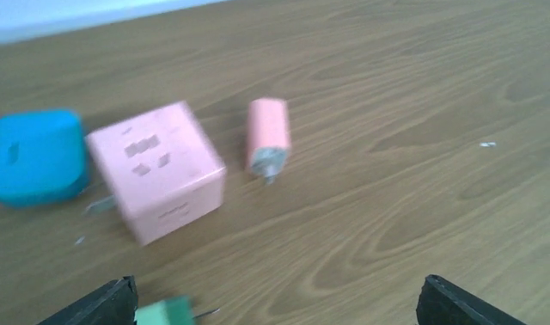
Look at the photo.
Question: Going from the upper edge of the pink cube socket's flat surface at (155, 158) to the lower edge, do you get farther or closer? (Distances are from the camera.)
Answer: Closer

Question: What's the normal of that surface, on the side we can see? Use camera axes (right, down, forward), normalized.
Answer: x=0.19, y=-0.47, z=-0.86

